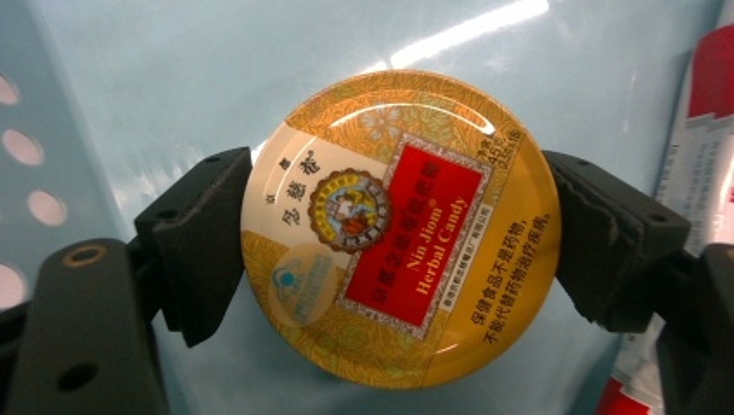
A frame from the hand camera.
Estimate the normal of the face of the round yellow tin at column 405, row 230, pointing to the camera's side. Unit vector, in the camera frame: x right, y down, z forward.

x=-0.03, y=0.01, z=-1.00

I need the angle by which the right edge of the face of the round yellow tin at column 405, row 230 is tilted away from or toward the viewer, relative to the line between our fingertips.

2° toward the viewer

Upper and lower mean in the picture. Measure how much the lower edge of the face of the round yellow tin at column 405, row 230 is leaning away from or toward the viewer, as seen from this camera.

4° away from the viewer

